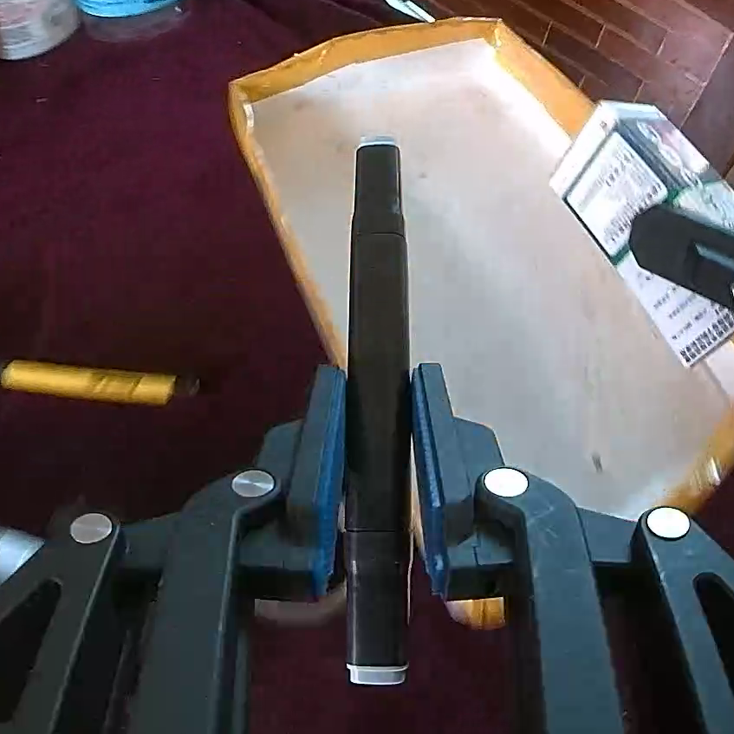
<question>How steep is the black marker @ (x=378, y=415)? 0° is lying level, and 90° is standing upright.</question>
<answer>2°</answer>
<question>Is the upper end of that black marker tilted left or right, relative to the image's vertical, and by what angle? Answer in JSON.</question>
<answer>{"direction": "none", "degrees": 0}</answer>
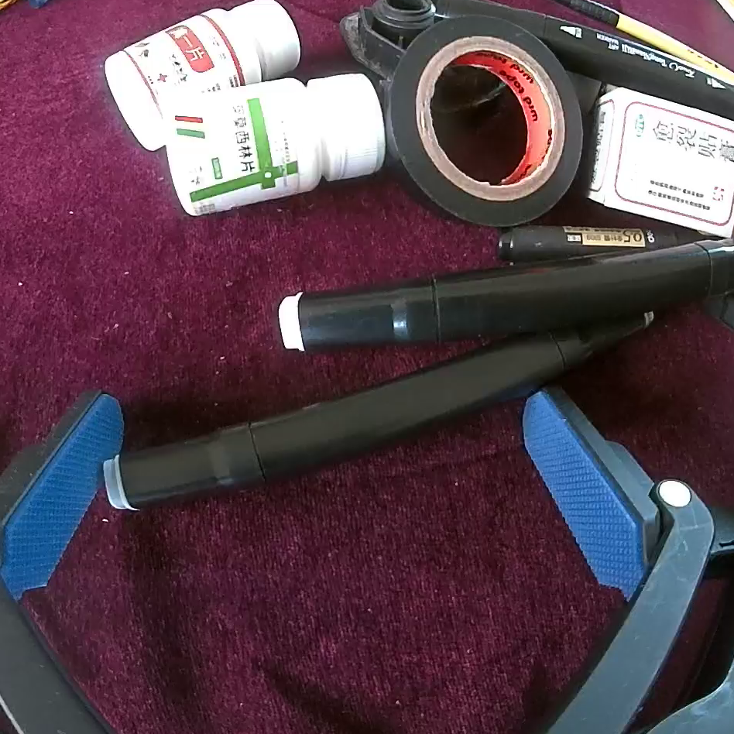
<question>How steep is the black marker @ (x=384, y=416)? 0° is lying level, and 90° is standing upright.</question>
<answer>1°</answer>
